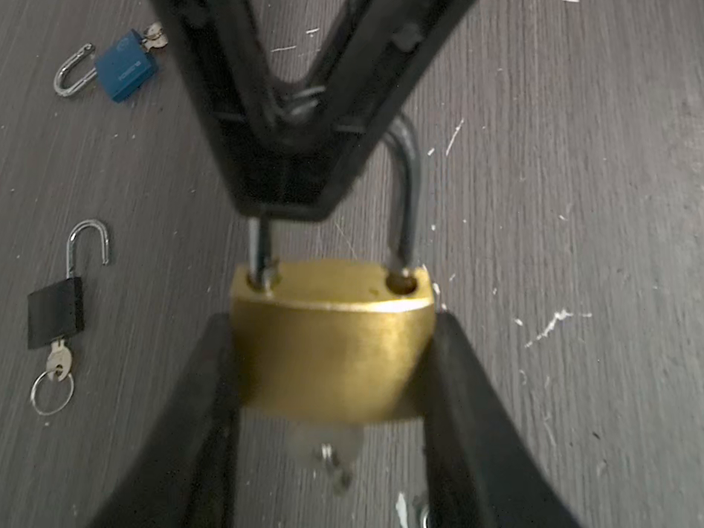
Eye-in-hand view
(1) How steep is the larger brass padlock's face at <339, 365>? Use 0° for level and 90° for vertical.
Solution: 43°
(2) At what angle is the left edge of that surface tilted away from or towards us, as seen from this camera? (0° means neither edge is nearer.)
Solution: 1° away
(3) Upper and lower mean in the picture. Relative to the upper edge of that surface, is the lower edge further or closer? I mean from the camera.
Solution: further
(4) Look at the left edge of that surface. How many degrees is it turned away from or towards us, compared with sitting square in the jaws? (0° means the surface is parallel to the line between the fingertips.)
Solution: 3° away
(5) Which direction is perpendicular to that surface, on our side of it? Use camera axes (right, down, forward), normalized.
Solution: [0.01, 0.61, -0.79]
